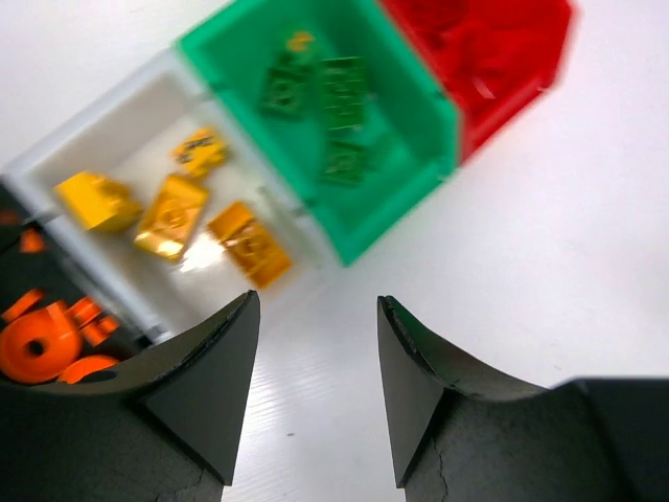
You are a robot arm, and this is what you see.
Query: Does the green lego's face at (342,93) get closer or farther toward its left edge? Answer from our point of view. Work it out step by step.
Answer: Normal (right, down, forward): [0.31, 0.23, -0.92]
Result: closer
